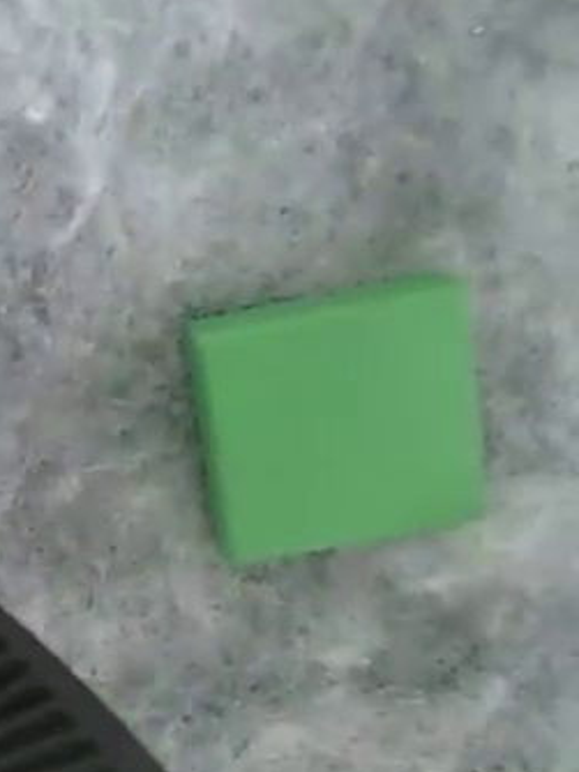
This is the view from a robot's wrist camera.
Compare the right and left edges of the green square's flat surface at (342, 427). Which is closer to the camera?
left
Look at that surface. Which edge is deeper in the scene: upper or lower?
lower
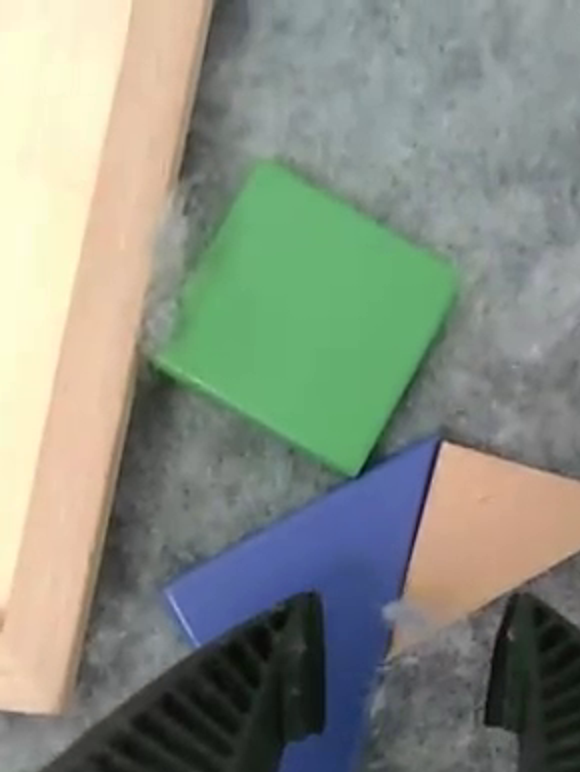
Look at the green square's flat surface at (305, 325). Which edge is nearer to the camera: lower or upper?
lower
